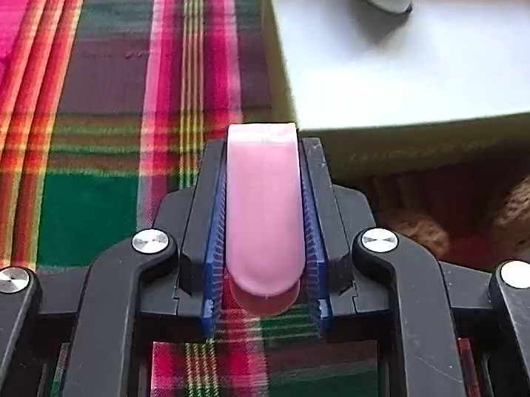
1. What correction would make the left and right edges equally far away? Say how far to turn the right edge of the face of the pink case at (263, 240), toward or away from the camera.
turn it away from the camera by 7°
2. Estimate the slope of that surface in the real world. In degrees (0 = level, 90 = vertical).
14°
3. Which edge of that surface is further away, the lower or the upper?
upper
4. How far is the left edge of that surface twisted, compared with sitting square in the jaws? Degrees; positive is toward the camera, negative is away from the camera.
-8
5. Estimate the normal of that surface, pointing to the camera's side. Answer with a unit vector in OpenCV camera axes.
[-0.12, -0.23, -0.97]
